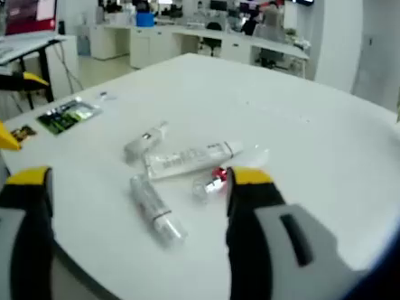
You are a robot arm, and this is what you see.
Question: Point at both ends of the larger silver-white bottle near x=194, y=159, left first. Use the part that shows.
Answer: x=146, y=168 and x=242, y=147

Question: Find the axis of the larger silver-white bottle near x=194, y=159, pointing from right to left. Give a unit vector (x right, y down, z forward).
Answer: x=-0.95, y=0.19, z=-0.25

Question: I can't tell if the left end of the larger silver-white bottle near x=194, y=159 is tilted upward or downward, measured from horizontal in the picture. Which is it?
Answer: down

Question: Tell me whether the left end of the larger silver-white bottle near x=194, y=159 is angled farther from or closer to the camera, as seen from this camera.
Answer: closer

